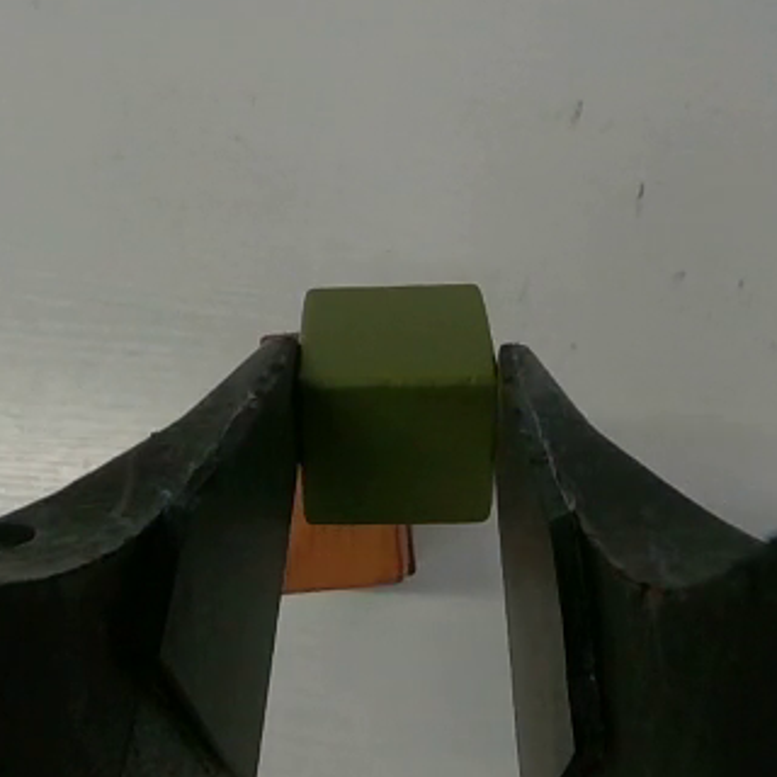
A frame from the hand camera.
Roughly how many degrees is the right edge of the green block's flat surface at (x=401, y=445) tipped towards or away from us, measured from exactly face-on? 0°.
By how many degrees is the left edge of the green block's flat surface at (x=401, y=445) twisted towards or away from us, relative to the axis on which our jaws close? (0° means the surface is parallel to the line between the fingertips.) Towards by 2°.
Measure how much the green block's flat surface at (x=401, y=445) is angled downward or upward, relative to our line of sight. Down by 37°.
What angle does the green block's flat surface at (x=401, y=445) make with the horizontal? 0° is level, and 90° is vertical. 43°.
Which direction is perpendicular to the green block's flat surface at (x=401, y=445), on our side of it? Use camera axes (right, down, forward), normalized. (-0.01, 0.56, -0.83)
